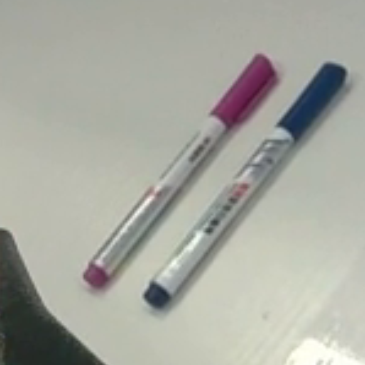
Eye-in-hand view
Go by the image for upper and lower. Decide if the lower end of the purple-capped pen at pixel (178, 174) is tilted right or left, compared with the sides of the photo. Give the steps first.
Ends: lower (87, 283); upper (271, 61)
Result: left
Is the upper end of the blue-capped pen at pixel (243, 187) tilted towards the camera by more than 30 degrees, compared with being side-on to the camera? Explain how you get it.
Ends: upper (339, 65); lower (150, 305)
Axis, lower to upper (right, down, forward): (0.59, -0.74, 0.33)
Result: nope
